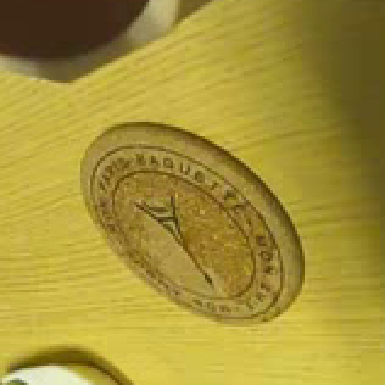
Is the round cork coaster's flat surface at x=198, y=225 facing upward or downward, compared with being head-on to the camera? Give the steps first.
Normal (right, down, forward): (-0.52, 0.58, -0.63)
Result: downward
